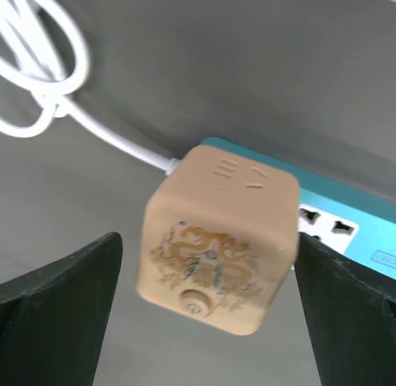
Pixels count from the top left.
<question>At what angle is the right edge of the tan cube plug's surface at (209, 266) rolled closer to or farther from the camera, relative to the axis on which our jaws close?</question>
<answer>15 degrees closer to the camera</answer>
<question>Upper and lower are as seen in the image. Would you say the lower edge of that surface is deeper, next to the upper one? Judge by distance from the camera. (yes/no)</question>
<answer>yes</answer>
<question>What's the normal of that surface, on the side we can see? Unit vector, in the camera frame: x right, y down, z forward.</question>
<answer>[-0.29, 0.44, -0.85]</answer>
